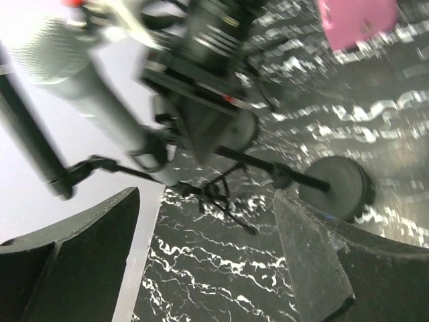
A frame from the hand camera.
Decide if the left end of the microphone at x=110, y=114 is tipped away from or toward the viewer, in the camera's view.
Toward
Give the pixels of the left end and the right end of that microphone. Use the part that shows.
x=20, y=27 and x=179, y=181
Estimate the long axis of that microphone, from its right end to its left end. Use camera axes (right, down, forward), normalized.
[-0.29, -0.45, -0.84]
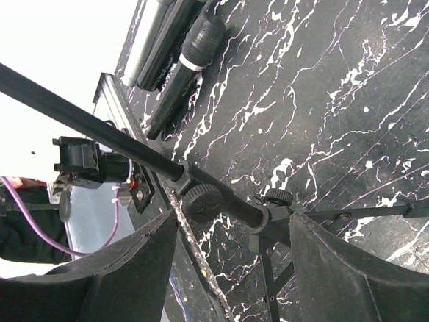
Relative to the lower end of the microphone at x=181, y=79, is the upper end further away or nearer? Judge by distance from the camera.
Nearer
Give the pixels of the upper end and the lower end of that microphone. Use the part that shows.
x=216, y=15 and x=149, y=138
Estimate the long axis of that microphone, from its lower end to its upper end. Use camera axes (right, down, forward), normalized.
[0.49, -0.59, -0.65]
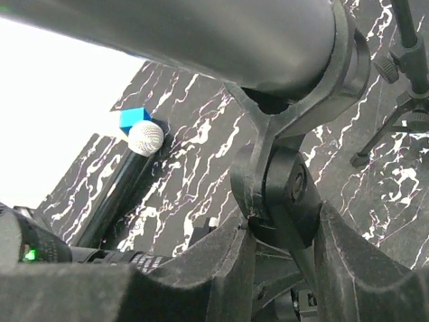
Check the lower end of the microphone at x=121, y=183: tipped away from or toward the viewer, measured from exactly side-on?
Away
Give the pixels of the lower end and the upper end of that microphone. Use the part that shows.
x=83, y=249 and x=156, y=124
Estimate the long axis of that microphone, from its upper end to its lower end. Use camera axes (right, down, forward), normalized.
[-0.49, 0.87, 0.07]
